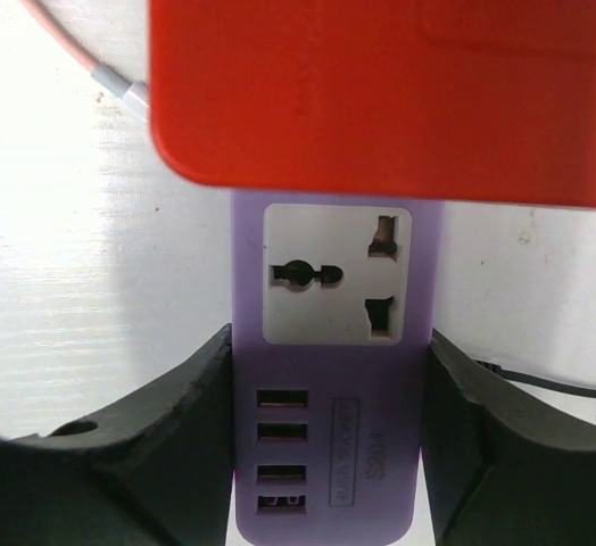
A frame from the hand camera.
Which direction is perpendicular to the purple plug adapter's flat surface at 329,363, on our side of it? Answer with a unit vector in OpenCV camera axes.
[0.04, 0.27, -0.96]
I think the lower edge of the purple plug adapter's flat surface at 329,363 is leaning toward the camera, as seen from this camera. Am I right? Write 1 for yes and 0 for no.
0
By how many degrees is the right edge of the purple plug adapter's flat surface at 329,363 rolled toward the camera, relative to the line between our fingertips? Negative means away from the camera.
-7
